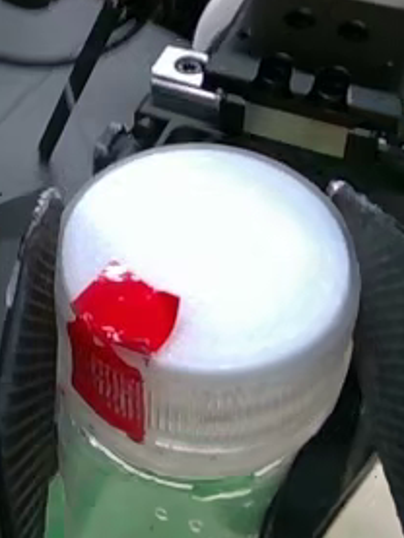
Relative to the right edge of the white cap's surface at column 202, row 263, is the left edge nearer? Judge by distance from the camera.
Yes
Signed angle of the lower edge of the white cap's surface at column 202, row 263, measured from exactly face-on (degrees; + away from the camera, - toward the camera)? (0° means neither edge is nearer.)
-45
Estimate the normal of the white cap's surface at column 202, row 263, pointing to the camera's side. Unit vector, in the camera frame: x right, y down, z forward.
x=0.11, y=-0.70, z=-0.70
